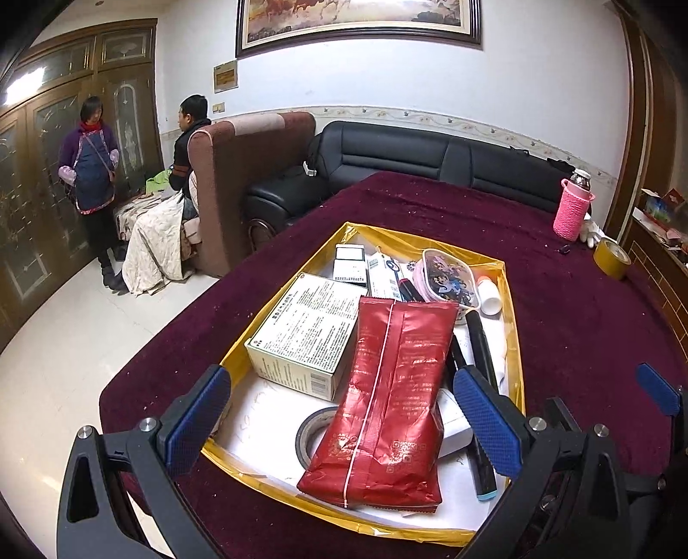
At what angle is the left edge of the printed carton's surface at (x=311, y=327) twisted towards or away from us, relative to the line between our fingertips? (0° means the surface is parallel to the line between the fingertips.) 2° towards
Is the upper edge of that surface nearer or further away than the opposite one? further away
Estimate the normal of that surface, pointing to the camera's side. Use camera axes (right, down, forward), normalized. (0.05, -0.80, -0.60)
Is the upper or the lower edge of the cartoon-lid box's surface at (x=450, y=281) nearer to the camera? lower
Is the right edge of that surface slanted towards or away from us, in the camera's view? away
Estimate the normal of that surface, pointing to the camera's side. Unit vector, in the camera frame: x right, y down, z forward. (0.20, -0.73, -0.65)
